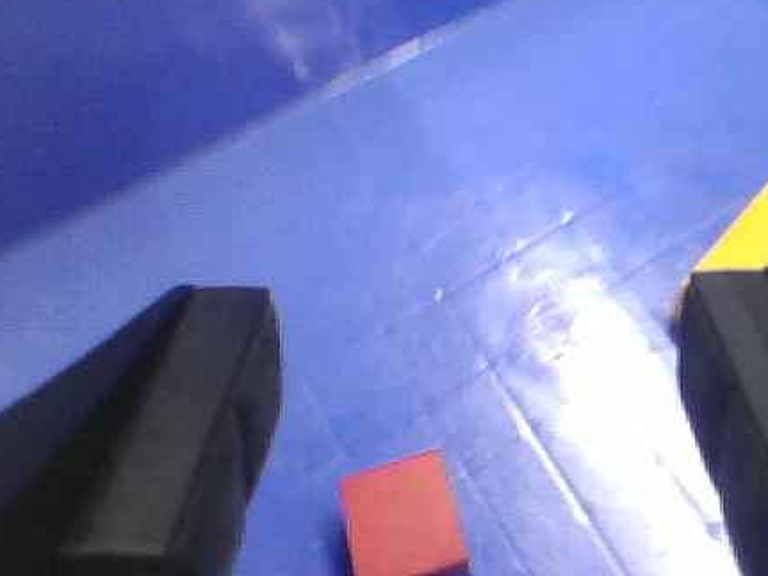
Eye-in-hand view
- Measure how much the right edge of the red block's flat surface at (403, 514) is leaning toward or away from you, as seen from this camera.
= 7 degrees toward me
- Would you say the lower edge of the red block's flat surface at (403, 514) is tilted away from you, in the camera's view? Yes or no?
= no
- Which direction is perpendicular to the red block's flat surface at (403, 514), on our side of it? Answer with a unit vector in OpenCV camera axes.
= x=-0.14, y=-0.45, z=-0.88
